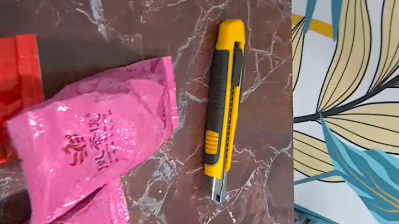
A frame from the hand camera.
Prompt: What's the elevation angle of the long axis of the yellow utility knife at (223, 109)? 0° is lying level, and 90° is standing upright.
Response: 1 deg

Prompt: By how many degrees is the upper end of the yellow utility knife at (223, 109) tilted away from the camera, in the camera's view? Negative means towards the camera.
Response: -4

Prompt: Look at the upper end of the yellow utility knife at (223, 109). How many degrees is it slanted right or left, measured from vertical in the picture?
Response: 6 deg right

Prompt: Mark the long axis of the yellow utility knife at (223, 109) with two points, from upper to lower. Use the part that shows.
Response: (232, 19) and (213, 202)

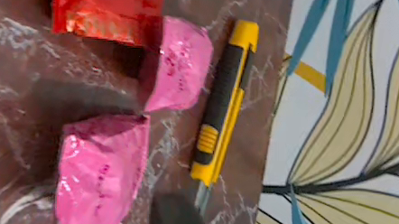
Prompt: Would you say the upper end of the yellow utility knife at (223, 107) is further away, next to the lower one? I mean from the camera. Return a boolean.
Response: true

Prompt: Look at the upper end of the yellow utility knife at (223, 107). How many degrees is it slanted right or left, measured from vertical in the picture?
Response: 16 deg right

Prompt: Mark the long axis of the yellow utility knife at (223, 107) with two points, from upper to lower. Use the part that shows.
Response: (247, 19) and (196, 200)

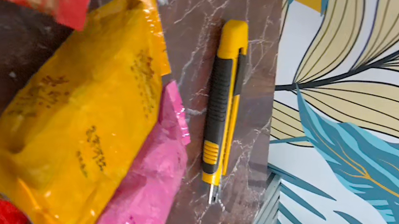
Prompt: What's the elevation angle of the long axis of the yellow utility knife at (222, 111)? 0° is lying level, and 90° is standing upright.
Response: 1 deg

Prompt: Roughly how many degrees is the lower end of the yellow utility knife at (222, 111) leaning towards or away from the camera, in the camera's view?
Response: 16 deg away from the camera

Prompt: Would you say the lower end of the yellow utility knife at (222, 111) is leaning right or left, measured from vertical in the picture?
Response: left

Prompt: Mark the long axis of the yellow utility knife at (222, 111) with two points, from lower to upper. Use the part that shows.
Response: (208, 202) and (237, 20)

